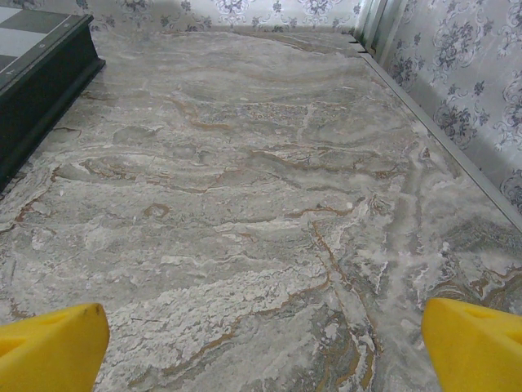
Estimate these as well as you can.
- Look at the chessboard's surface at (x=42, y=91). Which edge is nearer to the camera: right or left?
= the left edge
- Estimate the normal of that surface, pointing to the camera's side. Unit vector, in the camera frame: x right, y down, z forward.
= (0.99, 0.11, 0.04)
